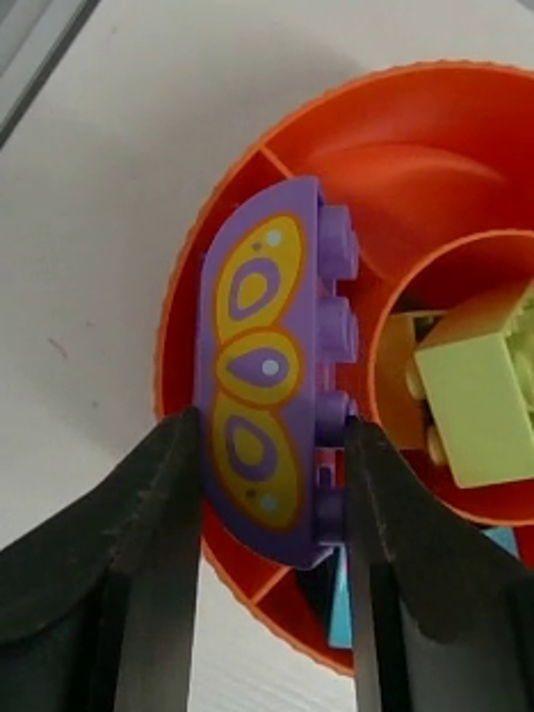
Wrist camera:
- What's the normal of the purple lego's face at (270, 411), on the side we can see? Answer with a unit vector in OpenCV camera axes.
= x=-0.51, y=-0.07, z=-0.86
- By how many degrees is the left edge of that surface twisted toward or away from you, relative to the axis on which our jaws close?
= 28° away.
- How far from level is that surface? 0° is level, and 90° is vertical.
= 37°.
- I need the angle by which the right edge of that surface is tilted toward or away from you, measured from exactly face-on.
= 31° toward.
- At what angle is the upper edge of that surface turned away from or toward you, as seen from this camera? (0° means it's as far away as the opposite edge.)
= 1° away.
